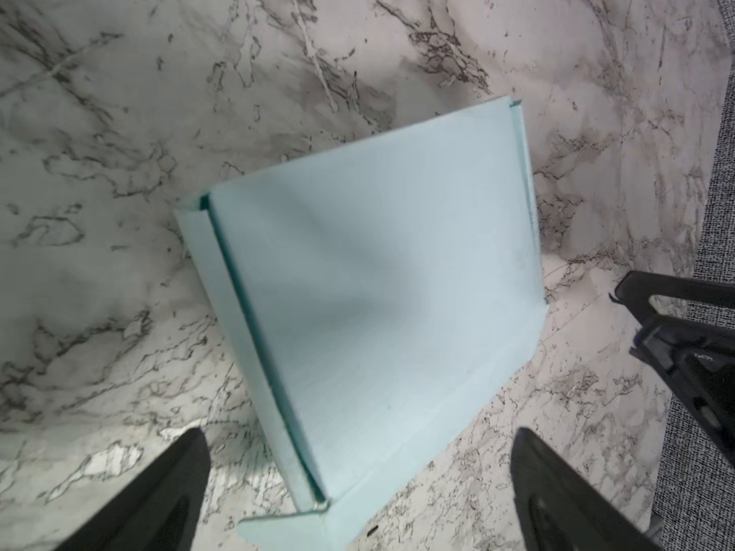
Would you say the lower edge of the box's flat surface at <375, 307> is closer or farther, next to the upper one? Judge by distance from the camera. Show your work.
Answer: Normal (right, down, forward): x=0.56, y=0.10, z=-0.82
Result: farther
